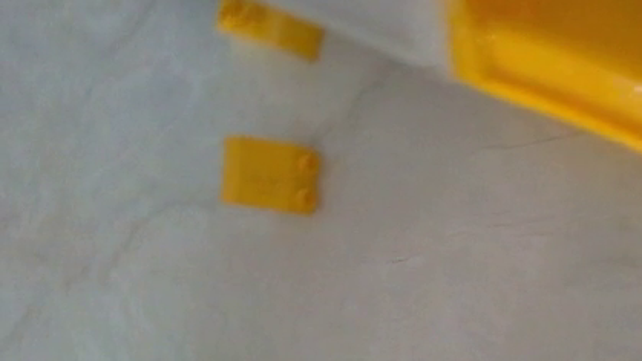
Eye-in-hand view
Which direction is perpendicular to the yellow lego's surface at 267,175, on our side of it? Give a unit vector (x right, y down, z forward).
x=-0.29, y=0.04, z=-0.96
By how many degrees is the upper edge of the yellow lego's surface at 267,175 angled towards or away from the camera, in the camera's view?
towards the camera by 2 deg
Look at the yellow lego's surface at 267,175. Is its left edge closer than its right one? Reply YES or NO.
NO
